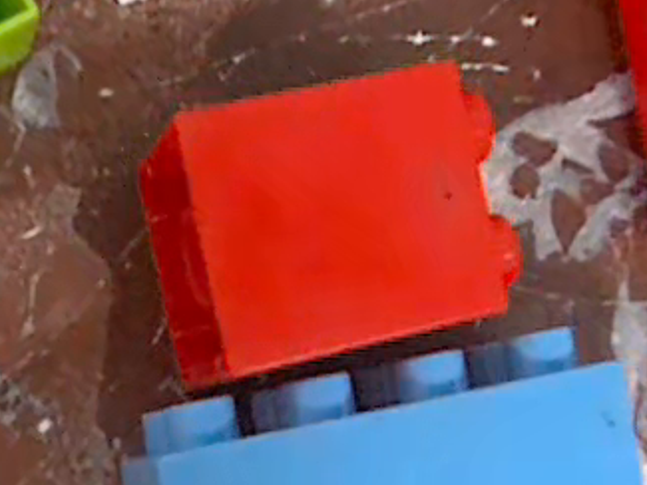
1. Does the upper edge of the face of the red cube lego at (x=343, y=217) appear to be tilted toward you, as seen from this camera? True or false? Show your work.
Normal (right, down, forward): [0.30, -0.15, -0.94]
Result: false
